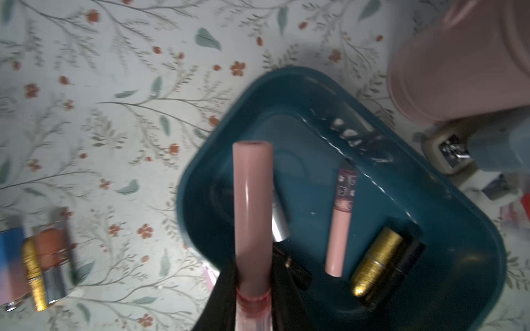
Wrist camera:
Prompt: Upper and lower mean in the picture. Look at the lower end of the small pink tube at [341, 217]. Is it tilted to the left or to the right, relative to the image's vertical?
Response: Left

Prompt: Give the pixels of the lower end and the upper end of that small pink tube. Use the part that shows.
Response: [332, 276] and [349, 162]

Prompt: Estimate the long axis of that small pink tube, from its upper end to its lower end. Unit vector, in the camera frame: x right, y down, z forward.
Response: (-0.15, 0.99, 0.03)

